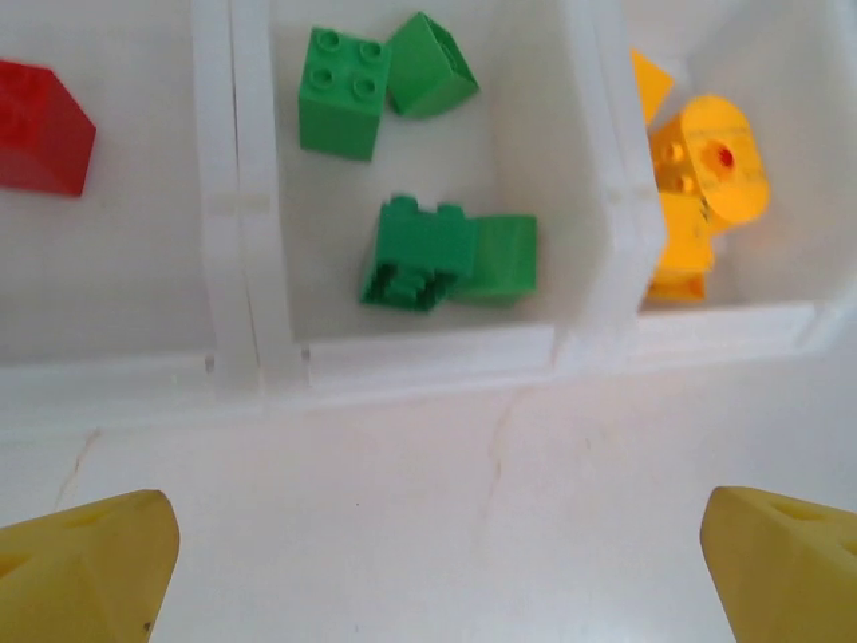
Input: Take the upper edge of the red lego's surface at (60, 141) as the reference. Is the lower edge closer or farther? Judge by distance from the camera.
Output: Farther
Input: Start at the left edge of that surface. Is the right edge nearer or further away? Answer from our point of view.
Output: Further away
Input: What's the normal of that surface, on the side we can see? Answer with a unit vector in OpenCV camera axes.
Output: (0.98, 0.15, 0.14)
